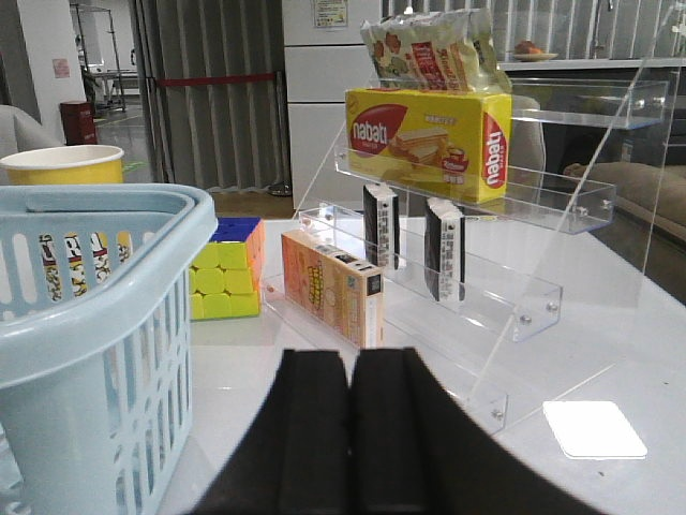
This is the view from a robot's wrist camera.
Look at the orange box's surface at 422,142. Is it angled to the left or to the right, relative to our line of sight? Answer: Left.
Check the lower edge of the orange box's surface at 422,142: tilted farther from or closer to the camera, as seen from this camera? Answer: Farther.
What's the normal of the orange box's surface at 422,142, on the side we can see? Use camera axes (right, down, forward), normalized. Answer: (-0.81, 0.25, -0.52)
